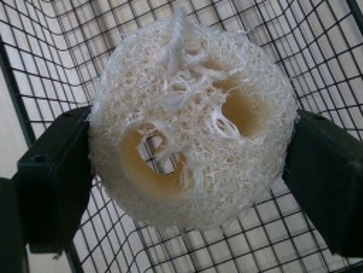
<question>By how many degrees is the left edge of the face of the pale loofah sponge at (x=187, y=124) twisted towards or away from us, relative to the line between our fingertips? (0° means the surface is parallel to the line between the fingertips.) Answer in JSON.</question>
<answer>{"direction": "towards", "degrees": 2}</answer>
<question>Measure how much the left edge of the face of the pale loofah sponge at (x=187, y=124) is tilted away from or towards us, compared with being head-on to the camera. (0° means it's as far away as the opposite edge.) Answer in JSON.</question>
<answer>{"direction": "towards", "degrees": 8}</answer>
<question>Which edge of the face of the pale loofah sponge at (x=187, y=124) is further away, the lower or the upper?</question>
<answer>lower</answer>
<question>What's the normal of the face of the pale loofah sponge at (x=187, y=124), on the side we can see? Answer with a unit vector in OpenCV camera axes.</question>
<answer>[0.11, 0.21, -0.97]</answer>
